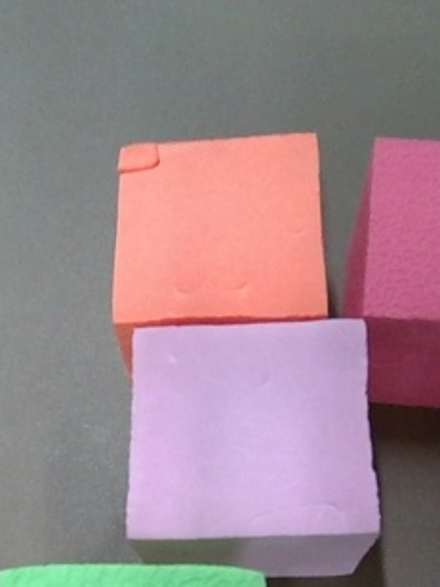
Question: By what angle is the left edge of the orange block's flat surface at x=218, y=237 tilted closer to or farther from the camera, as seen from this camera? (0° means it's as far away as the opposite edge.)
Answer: 2° farther

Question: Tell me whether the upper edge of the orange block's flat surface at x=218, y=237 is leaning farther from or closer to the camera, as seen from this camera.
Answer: Farther

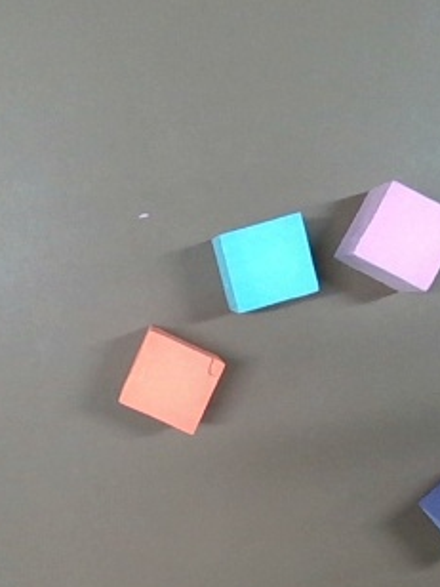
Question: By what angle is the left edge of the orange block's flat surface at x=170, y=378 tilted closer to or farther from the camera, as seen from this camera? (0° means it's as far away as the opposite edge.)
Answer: 2° closer

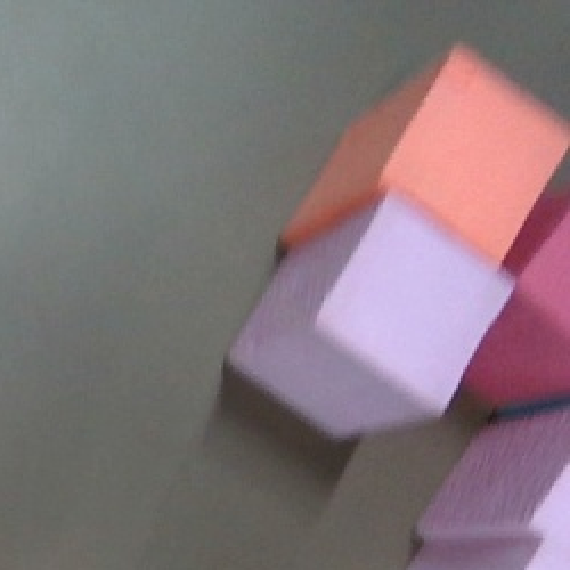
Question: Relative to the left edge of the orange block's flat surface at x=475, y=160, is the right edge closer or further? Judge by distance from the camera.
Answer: Further

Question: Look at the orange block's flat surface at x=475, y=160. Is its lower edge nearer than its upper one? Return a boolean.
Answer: True

